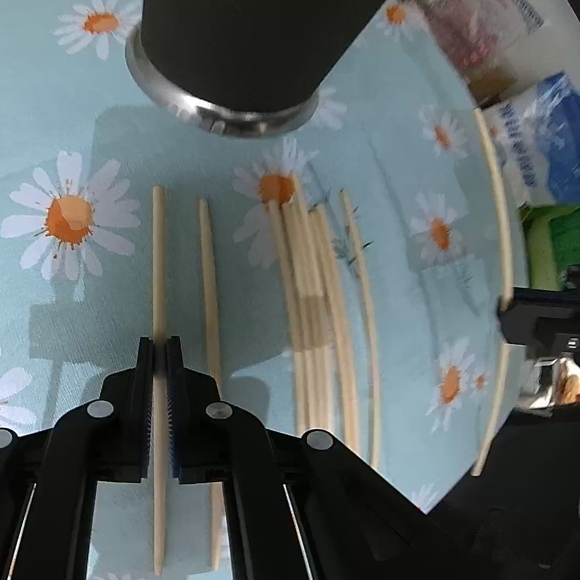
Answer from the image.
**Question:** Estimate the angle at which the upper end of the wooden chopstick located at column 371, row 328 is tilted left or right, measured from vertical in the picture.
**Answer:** 6° left.

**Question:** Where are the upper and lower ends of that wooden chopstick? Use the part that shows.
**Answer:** column 342, row 189 and column 373, row 470

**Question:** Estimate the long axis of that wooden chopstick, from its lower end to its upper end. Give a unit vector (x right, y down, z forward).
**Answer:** (-0.18, -0.98, 0.01)

